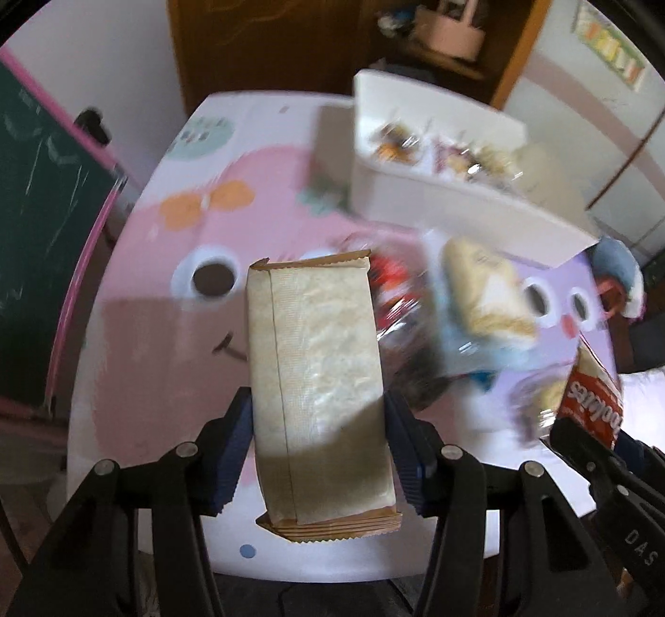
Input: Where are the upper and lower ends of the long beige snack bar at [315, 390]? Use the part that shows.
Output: [309, 253] and [322, 526]
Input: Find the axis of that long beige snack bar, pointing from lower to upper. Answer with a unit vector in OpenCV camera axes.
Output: (-0.06, -0.96, 0.28)
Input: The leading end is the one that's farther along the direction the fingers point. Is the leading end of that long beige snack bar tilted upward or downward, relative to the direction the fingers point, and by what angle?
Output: 61 degrees up
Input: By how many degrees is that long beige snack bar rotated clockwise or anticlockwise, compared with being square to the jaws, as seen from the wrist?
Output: 3 degrees anticlockwise
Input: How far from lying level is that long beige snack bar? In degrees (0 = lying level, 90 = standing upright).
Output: 8 degrees
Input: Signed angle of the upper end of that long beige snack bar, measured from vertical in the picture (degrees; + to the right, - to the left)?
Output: -3
